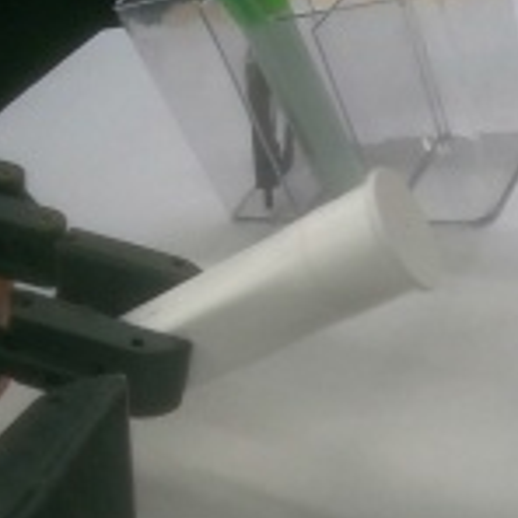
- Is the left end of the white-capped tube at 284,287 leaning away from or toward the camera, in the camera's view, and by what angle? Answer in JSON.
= {"direction": "away", "degrees": 34}
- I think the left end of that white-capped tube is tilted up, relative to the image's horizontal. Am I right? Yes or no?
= No.
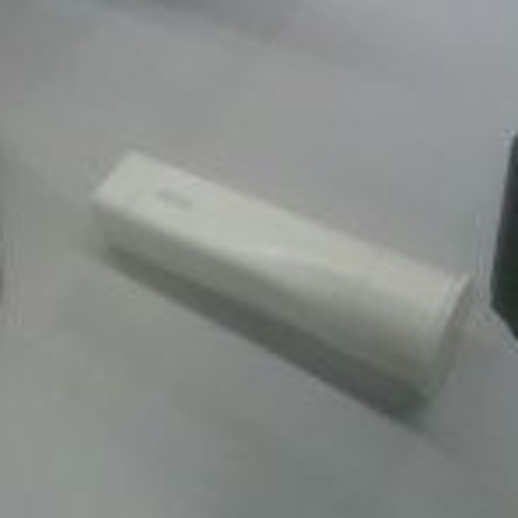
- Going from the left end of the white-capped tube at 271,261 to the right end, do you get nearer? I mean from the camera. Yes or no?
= Yes.
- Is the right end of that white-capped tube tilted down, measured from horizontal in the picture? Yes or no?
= Yes.
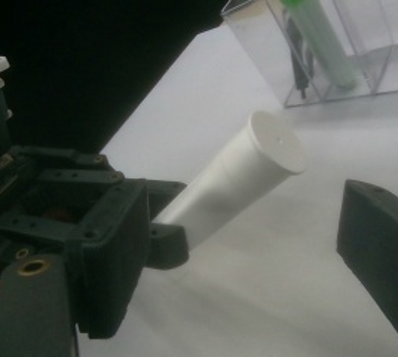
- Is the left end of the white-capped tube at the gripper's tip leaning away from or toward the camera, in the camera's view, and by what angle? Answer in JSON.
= {"direction": "away", "degrees": 40}
